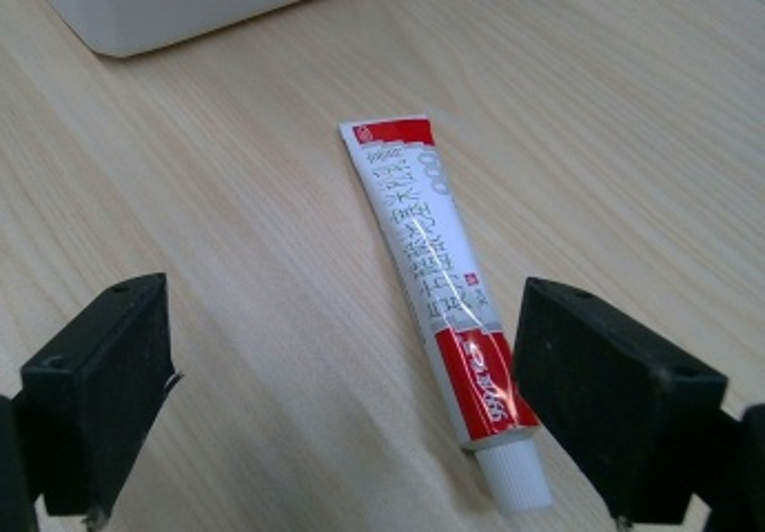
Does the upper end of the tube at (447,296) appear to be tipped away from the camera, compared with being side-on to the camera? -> Yes
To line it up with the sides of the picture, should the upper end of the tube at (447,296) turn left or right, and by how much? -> Turn it right by 21°
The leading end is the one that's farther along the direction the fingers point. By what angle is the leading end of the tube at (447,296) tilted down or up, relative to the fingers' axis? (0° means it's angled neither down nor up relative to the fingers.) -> Up by 43°
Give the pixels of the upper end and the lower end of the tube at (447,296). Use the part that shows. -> (374,110) and (529,510)
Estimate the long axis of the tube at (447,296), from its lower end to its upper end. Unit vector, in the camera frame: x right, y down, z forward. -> [-0.28, -0.86, 0.43]
